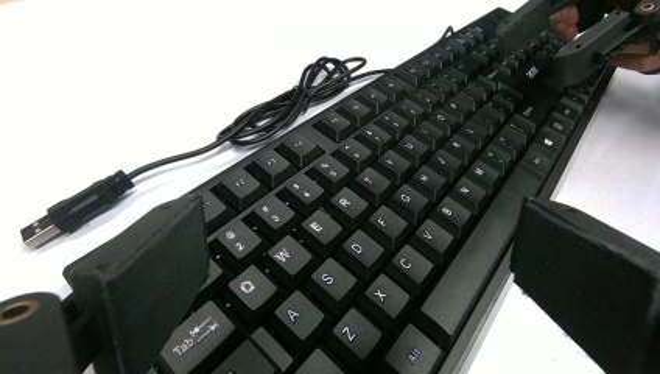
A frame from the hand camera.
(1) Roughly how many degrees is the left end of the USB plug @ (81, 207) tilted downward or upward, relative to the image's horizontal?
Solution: Down by 31°
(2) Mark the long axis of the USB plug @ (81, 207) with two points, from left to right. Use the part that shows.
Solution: (24, 242) and (129, 178)
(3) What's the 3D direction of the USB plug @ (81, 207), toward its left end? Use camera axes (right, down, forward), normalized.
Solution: x=-0.67, y=0.58, z=-0.46
